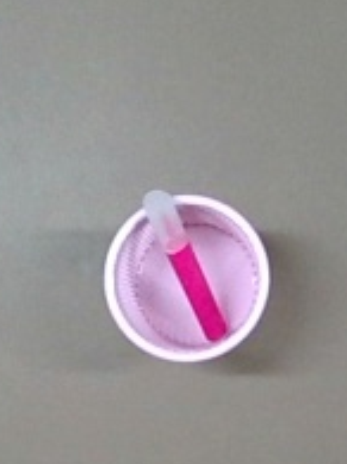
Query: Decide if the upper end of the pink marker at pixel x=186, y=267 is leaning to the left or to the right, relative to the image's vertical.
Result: Left
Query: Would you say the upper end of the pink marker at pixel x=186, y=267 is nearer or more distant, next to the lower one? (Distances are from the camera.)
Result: Nearer
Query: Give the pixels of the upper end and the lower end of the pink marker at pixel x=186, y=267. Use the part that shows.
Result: x=151, y=192 and x=220, y=339
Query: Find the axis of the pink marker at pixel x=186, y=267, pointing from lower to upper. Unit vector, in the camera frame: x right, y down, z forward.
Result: (-0.30, -0.64, -0.70)
